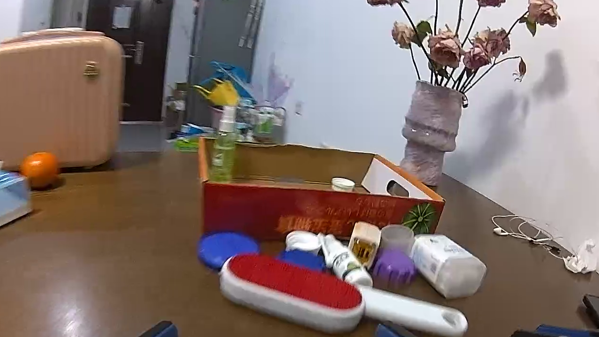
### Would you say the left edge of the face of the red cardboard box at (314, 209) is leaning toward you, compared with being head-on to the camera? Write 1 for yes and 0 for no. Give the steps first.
Normal (right, down, forward): (0.26, 0.34, -0.90)
Result: 1

